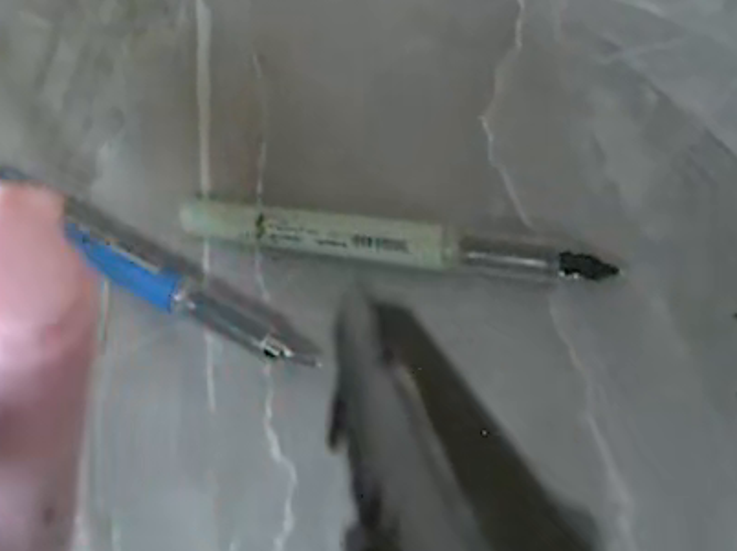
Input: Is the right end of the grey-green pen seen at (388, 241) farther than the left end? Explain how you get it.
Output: Ends: right (618, 269); left (180, 216)
Axis, left to right (right, down, forward): x=0.97, y=0.06, z=-0.24
Result: no
